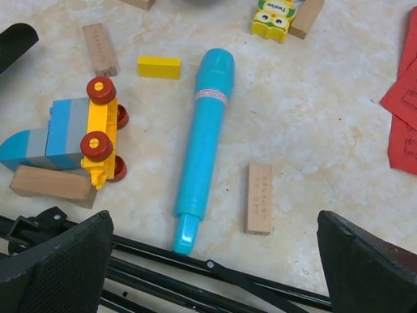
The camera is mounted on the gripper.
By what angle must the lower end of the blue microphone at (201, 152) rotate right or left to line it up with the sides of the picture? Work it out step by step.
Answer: Ends: lower (180, 253); upper (222, 49)
Result: Turn it right by 11 degrees
